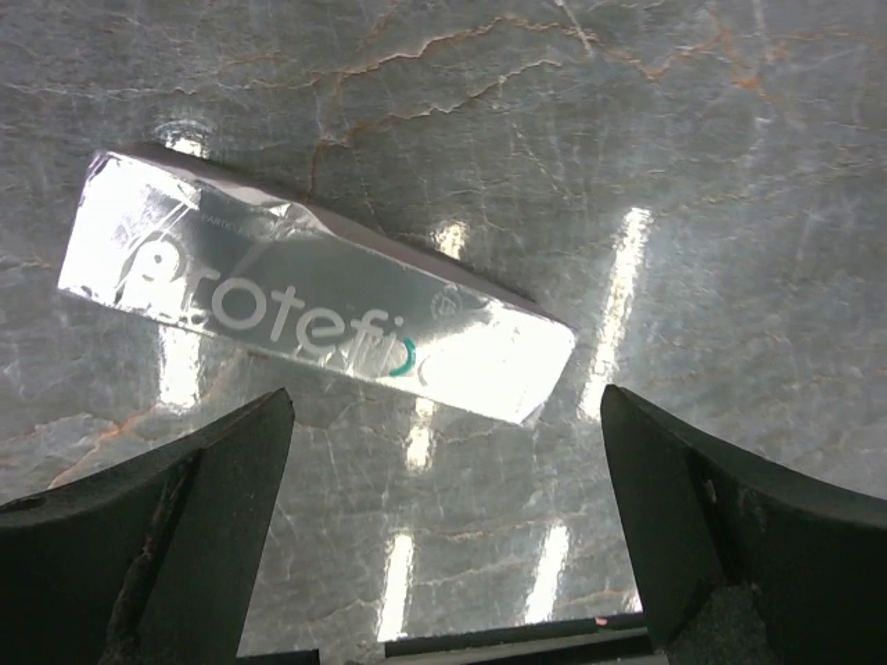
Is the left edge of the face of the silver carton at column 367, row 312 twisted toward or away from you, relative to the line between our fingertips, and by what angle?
Toward me by 17 degrees.

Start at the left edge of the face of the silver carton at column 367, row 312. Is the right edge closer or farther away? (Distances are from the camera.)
Farther away.

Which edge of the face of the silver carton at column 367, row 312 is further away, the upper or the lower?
The lower edge.

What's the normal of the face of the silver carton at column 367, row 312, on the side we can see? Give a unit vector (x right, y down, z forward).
(0.28, 0.27, -0.92)

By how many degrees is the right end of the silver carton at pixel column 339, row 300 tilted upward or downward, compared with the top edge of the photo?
Downward by 20 degrees.

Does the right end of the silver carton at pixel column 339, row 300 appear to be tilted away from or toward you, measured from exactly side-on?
Away from me.

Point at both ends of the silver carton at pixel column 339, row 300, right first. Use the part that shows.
column 560, row 381 and column 76, row 203

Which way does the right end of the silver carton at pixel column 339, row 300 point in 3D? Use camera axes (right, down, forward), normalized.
(0.87, 0.33, 0.37)

